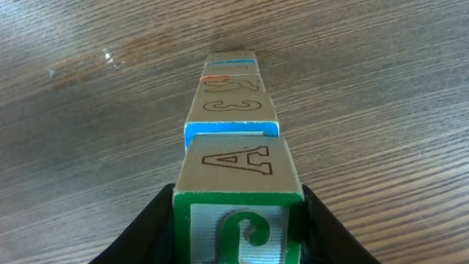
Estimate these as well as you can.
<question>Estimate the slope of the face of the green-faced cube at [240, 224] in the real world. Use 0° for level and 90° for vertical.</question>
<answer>4°</answer>
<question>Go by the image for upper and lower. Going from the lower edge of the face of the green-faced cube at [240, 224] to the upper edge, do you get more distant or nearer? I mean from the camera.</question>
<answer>Nearer</answer>
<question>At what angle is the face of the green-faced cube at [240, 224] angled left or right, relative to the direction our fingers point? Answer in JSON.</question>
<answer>{"direction": "right", "degrees": 1}</answer>
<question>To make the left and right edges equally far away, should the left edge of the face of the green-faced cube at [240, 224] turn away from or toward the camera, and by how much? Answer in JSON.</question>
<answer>{"turn": "away", "degrees": 1}</answer>
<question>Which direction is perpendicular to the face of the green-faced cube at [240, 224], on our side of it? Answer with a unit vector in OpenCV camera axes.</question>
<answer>[0.00, 0.34, -0.94]</answer>
